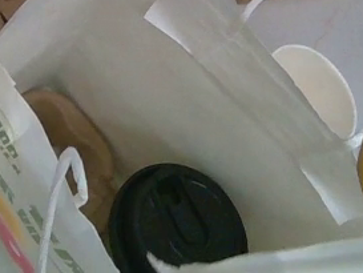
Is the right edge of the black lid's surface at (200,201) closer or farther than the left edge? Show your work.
Normal (right, down, forward): (0.35, -0.42, -0.83)
Result: farther
